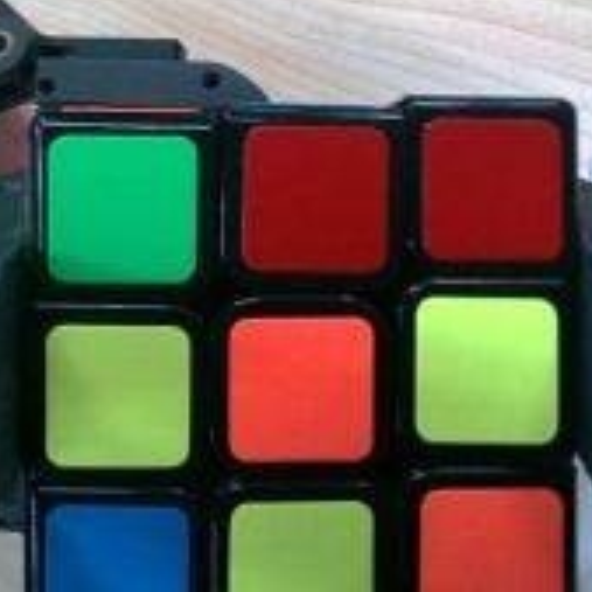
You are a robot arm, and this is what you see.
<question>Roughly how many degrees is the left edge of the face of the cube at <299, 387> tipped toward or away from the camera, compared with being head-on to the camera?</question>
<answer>12 degrees toward</answer>
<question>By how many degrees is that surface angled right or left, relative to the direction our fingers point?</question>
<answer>5 degrees right</answer>
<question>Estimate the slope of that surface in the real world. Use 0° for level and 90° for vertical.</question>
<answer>46 degrees</answer>
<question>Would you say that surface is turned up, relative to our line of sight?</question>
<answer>no</answer>
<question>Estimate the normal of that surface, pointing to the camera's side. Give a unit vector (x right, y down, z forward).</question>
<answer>[0.19, 0.16, -0.97]</answer>
